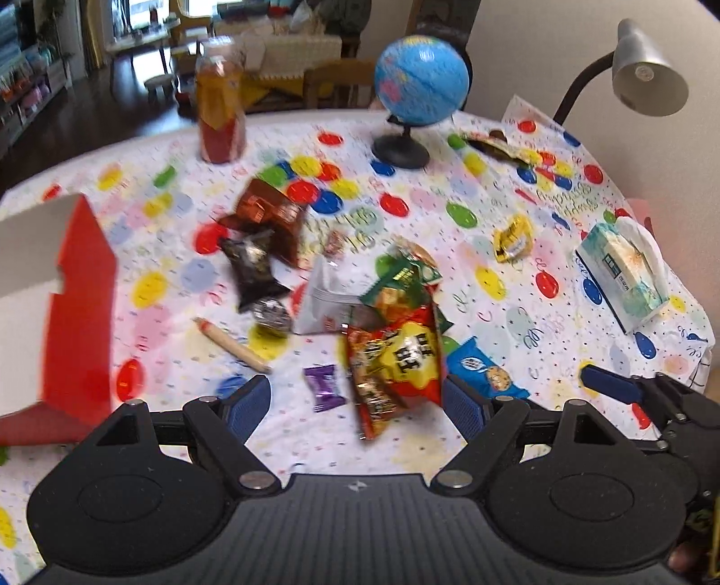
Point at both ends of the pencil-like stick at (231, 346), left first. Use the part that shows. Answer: (194, 318) and (270, 373)
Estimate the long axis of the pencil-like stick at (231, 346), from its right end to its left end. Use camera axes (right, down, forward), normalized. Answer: x=-0.86, y=-0.49, z=0.14
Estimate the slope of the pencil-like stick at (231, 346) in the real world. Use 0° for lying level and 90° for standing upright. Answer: 1°
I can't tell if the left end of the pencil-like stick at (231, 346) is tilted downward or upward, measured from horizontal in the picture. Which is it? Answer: up
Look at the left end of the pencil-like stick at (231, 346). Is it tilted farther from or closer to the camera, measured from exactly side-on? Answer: farther
